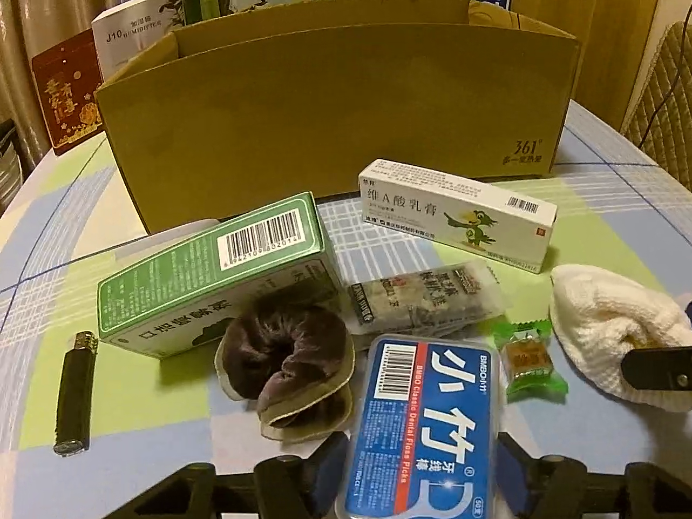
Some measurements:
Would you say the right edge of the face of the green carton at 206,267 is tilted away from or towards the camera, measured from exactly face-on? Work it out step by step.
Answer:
Normal (right, down, forward): [-0.14, -0.38, -0.92]
Result: Towards the camera.
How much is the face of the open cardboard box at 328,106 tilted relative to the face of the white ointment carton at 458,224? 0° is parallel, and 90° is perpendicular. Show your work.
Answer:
Normal (right, down, forward): [0.17, 0.68, -0.72]
Other normal: [-0.50, 0.61, -0.62]
Result: 40 degrees.
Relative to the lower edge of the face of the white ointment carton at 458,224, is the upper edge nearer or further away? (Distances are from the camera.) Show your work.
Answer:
Normal (right, down, forward): [-0.50, 0.61, -0.62]
Result: Nearer.
